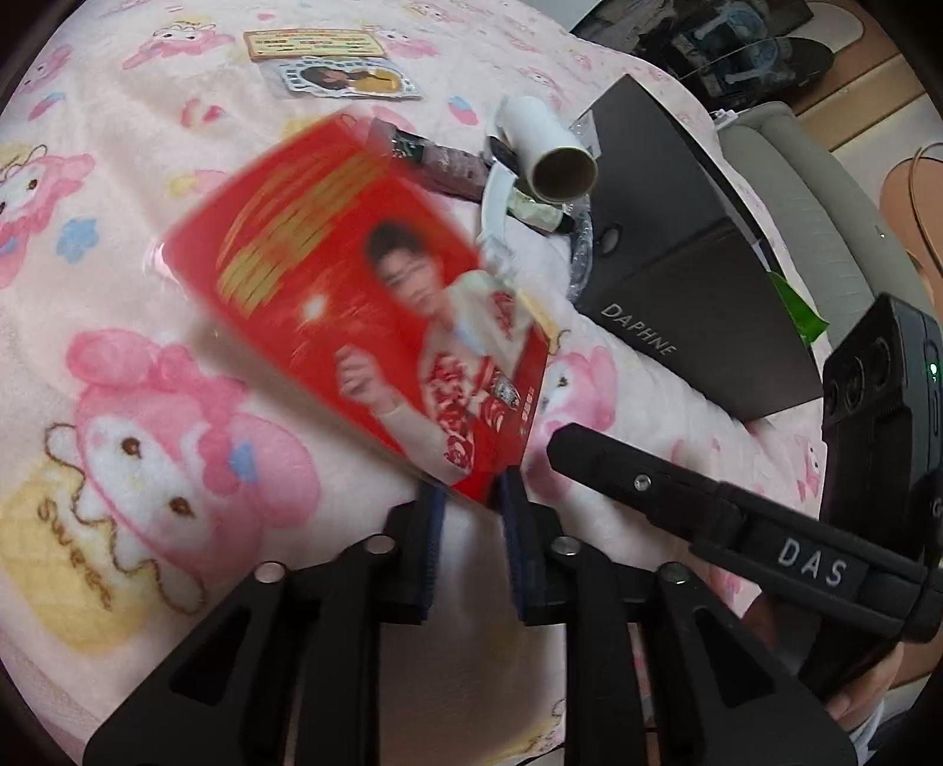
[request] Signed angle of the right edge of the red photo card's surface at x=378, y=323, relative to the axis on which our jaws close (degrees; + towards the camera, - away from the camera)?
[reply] -45
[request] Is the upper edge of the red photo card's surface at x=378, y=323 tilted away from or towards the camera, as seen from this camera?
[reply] Away from the camera
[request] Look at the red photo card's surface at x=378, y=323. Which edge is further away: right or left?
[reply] The right edge
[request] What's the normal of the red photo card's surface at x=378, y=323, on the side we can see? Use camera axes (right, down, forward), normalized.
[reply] (0.72, -0.14, -0.68)
